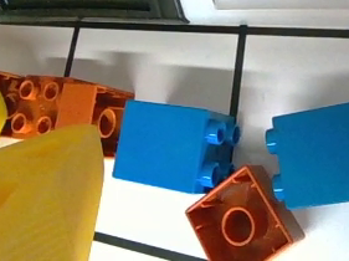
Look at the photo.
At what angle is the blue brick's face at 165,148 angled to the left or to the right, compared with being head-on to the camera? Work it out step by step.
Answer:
Normal (right, down, forward): x=-0.47, y=-0.06, z=-0.88
Result: Left by 29°
